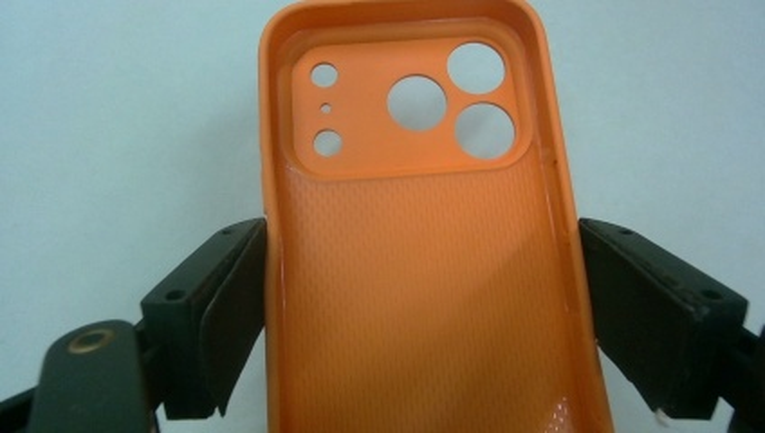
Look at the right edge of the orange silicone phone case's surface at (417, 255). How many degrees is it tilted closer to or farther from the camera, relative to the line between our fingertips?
0°

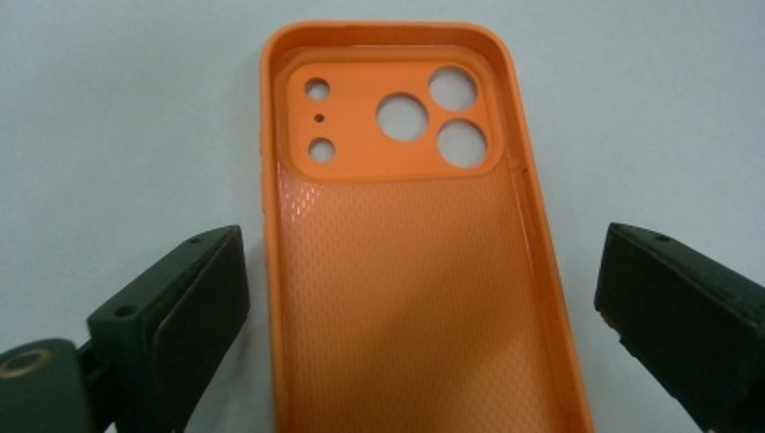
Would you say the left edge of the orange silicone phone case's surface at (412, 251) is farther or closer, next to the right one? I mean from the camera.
closer

